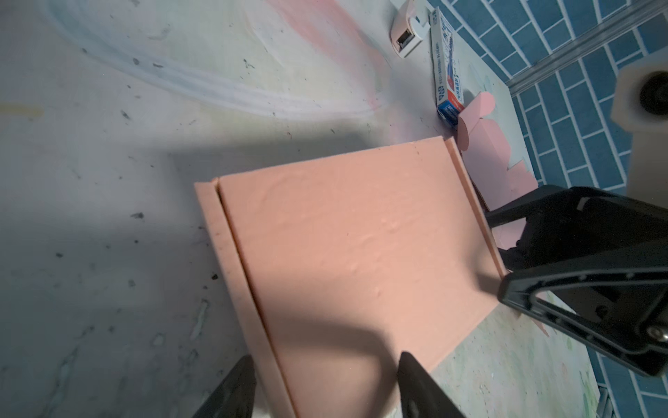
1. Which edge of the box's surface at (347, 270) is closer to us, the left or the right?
left
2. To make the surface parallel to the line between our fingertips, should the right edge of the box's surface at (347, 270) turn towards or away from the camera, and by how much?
turn it 26° towards the camera
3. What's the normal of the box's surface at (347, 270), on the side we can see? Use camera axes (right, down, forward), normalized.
x=0.48, y=-0.32, z=-0.82
